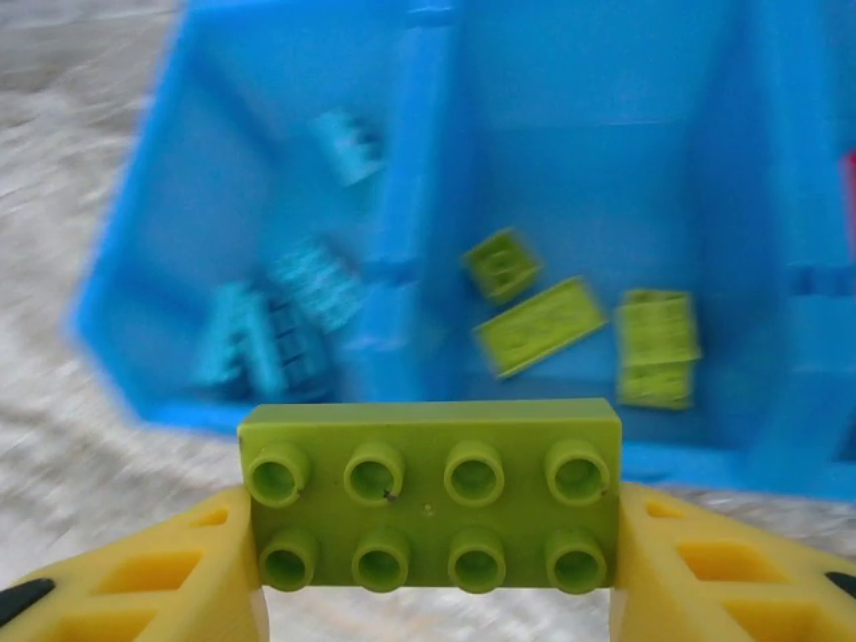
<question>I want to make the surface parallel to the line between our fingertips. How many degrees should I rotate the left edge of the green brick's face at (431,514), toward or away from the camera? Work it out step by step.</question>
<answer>Normal (right, down, forward): (-0.08, 0.19, -0.98)
Line between the fingertips: (1.00, -0.02, -0.01)
Result: Turn it 4 degrees toward the camera</answer>
